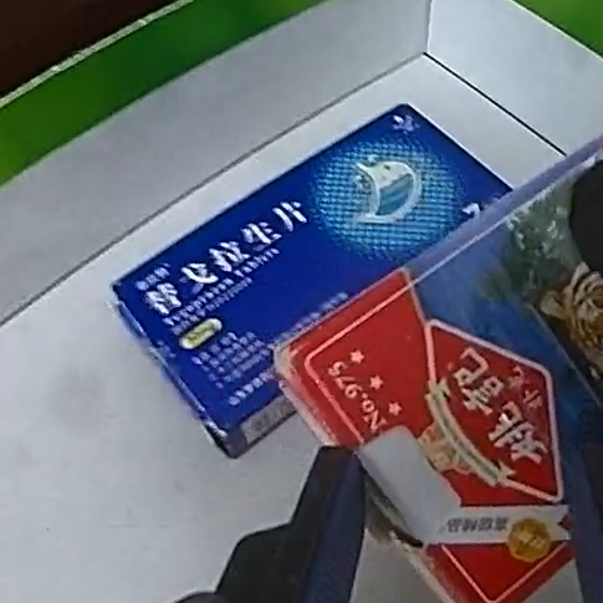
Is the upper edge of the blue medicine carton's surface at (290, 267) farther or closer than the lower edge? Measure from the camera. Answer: farther
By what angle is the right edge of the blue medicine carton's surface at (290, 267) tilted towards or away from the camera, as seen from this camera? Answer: 5 degrees towards
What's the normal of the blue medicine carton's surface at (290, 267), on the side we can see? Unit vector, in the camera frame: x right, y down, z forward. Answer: (-0.06, -0.52, -0.85)
